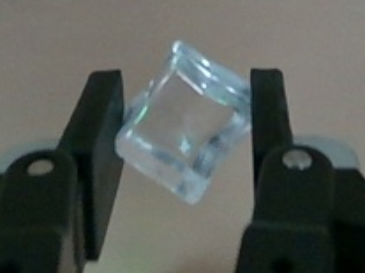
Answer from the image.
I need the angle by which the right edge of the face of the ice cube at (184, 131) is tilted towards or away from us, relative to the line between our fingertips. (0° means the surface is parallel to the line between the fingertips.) Away by 11 degrees.
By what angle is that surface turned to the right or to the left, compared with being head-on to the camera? Right by 8 degrees.
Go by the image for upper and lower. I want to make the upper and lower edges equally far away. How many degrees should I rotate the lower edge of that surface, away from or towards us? Turn it away from us by 6 degrees.
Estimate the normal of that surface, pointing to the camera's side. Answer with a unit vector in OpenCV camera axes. [0.14, -0.10, -0.99]
